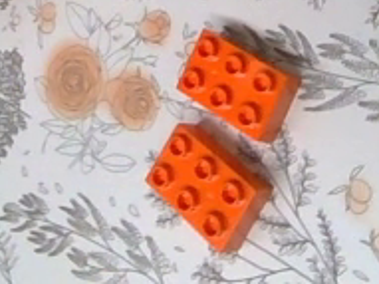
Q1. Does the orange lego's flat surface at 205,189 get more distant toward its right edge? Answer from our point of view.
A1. No.

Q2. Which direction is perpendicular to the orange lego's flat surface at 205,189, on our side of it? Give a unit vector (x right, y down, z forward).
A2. [-0.46, -0.02, -0.89]

